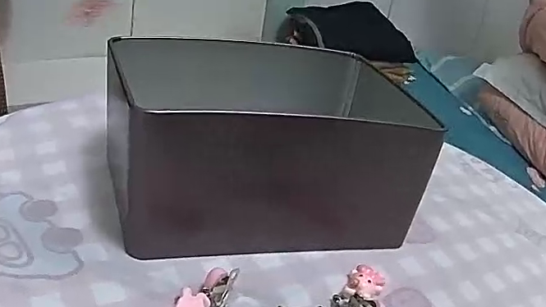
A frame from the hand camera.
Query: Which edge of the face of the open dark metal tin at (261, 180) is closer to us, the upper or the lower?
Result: The upper edge.
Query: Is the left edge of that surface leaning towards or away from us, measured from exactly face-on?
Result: Towards us.
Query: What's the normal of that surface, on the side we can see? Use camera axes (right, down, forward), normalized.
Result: x=0.34, y=0.50, z=-0.80
